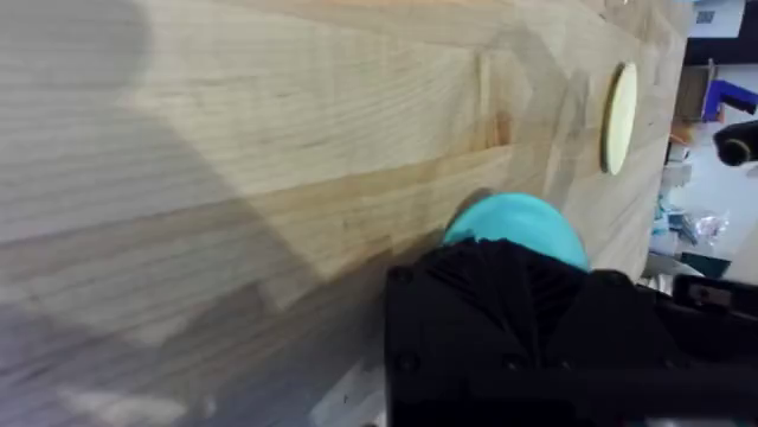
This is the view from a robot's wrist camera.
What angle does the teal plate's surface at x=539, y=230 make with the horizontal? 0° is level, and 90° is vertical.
29°.
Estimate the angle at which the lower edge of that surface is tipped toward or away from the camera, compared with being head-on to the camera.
1° toward.
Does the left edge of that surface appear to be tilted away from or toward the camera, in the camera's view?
Toward.
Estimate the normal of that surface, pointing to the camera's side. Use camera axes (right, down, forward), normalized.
[0.44, -0.05, -0.90]
